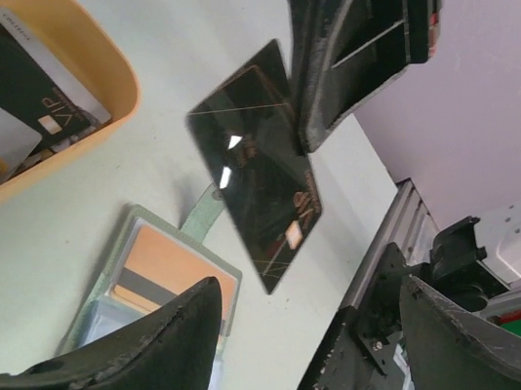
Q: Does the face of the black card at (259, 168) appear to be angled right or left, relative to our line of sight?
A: right
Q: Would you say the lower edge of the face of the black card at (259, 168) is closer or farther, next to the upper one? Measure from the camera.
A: farther
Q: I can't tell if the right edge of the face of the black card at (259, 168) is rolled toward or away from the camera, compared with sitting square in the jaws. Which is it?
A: away
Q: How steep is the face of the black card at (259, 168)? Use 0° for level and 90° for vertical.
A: 32°
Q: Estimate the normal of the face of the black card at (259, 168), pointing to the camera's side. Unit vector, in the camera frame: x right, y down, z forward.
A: [0.81, 0.14, -0.57]
